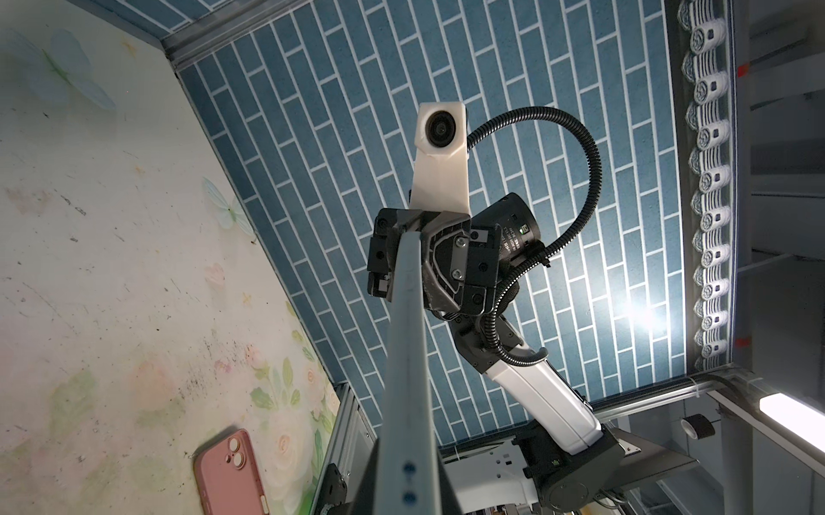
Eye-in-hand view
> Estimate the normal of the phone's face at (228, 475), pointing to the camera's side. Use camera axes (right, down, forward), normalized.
(0.94, -0.35, -0.01)
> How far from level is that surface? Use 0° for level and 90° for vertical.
3 degrees
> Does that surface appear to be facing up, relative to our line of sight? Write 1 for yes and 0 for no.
1
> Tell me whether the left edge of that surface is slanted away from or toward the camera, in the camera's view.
Toward the camera
